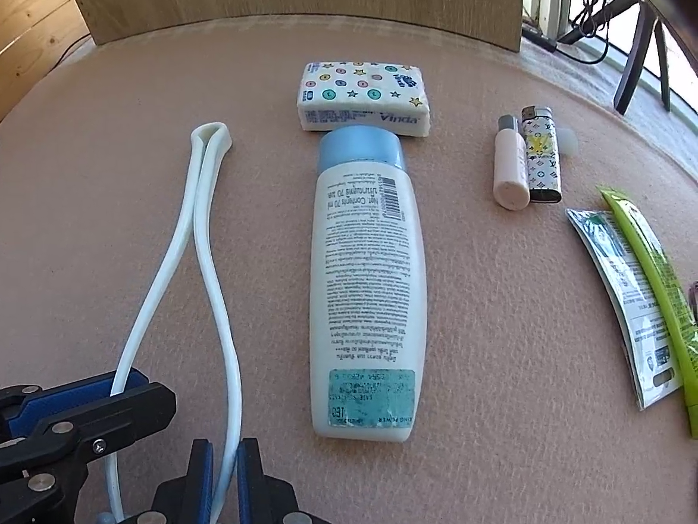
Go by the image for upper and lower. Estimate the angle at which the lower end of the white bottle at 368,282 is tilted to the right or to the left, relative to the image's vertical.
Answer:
Right by 3°
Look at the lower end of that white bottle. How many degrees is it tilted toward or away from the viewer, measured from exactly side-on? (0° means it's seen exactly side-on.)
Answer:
Toward by 29°
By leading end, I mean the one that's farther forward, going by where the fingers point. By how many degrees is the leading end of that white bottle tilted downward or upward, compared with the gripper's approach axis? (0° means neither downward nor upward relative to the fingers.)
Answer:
Up by 63°
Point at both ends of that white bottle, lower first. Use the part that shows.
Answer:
366,440 and 351,125
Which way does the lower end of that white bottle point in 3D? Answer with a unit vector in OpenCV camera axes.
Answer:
x=0.02, y=0.89, z=-0.46
